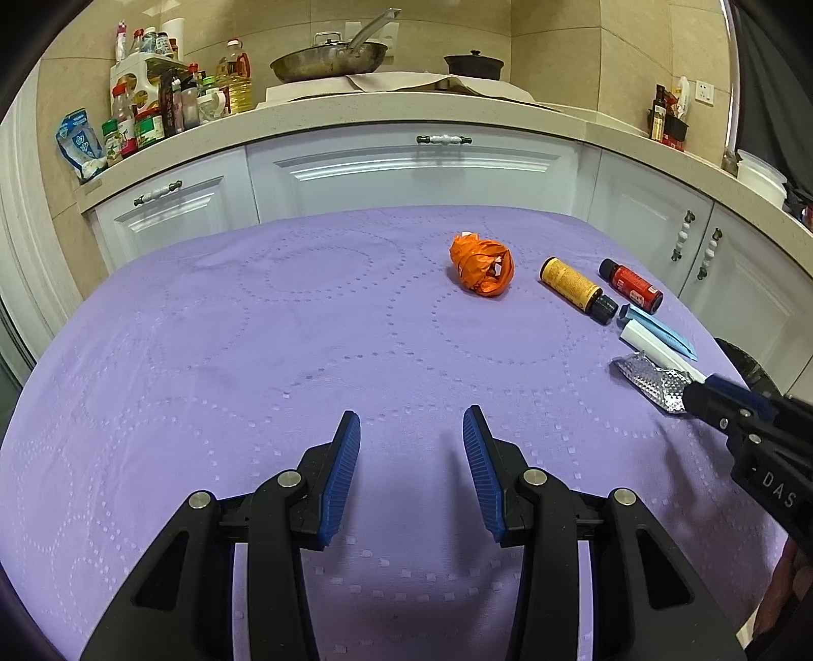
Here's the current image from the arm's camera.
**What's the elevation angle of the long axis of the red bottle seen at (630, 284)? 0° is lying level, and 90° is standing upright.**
3 degrees

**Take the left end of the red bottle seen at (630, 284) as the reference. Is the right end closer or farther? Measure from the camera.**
Closer

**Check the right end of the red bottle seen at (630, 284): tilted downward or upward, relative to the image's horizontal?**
Downward

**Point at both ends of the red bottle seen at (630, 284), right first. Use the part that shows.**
(659, 306) and (600, 264)

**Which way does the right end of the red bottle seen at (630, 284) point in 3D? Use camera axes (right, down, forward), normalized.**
x=0.37, y=0.57, z=-0.73

